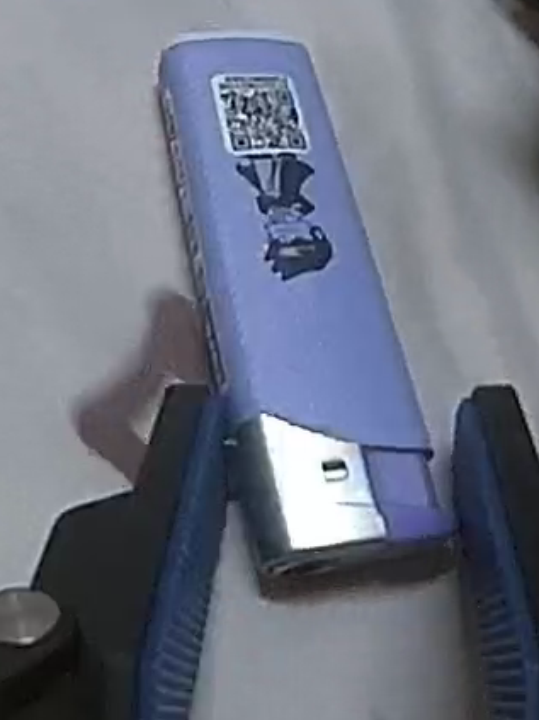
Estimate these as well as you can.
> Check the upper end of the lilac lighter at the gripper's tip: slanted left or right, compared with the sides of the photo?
Left
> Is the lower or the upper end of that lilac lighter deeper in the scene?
Upper
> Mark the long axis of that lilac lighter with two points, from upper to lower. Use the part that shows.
(228, 27) and (364, 569)
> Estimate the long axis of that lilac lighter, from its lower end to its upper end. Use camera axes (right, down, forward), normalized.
x=-0.21, y=-0.90, z=0.39
